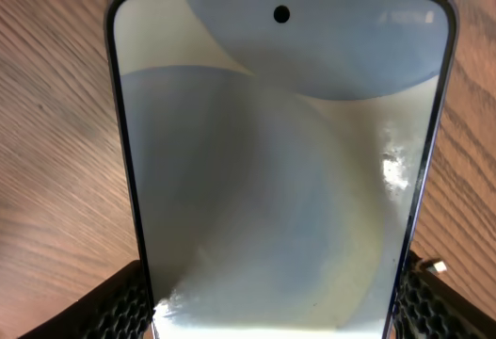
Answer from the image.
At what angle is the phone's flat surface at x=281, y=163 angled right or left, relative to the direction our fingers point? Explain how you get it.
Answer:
Normal (right, down, forward): [-0.04, 0.34, -0.94]
Fingers: [0.04, -0.44, 0.90]
Result: 0°
